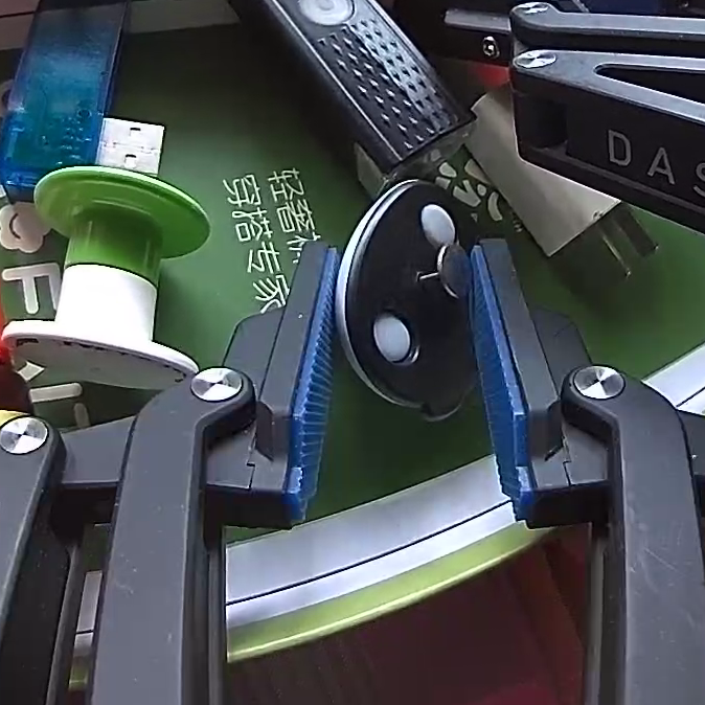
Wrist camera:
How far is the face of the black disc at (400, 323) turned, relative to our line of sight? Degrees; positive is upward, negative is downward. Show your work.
Normal (right, down, forward): [0.58, -0.03, -0.82]
Result: 6

